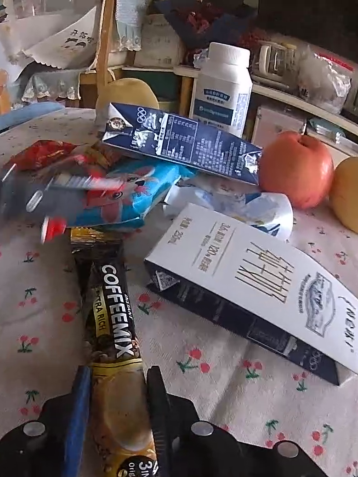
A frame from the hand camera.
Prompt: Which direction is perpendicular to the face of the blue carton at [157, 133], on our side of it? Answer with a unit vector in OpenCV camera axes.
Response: [0.29, 0.18, -0.94]

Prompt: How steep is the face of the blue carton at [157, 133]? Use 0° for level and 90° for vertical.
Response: 59°.

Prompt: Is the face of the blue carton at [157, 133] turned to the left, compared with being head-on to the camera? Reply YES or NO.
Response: NO

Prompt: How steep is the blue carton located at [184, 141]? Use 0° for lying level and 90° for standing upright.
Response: 15°.

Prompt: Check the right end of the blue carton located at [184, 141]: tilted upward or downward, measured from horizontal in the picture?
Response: Downward.

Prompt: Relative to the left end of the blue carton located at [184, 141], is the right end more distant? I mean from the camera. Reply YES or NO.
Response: YES

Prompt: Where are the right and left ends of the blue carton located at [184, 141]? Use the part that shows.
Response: [262, 170] and [103, 122]

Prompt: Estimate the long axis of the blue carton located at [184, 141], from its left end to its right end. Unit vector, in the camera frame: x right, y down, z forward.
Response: [0.91, 0.18, 0.37]

